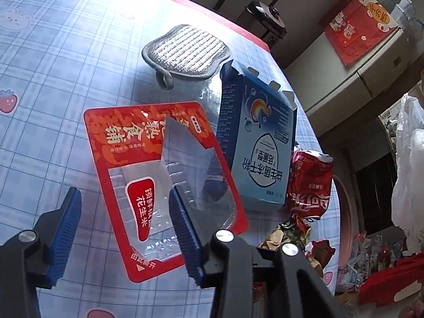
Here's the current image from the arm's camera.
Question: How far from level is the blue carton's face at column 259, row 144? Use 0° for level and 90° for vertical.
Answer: 21°

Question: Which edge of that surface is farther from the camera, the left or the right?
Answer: Right

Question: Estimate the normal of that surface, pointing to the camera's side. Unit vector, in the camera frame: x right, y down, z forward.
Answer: (0.63, -0.01, -0.78)

